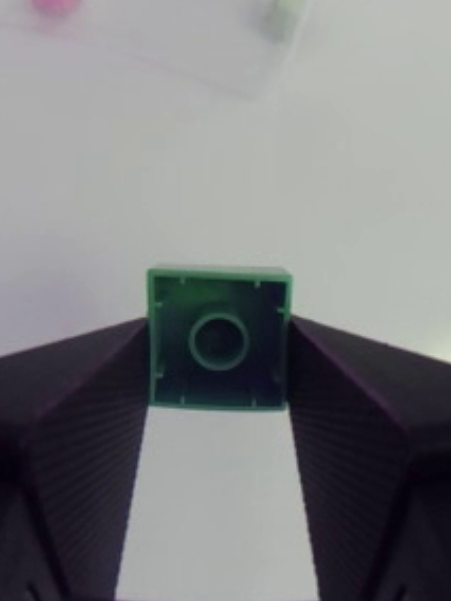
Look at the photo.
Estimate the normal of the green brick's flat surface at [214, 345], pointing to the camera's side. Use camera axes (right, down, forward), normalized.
x=-0.03, y=0.16, z=-0.99
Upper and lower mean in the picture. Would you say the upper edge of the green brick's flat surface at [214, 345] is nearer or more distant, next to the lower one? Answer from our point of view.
Nearer.
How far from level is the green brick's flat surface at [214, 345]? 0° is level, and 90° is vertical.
16°.
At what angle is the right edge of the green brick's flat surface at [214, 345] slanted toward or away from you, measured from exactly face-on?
3° toward me.
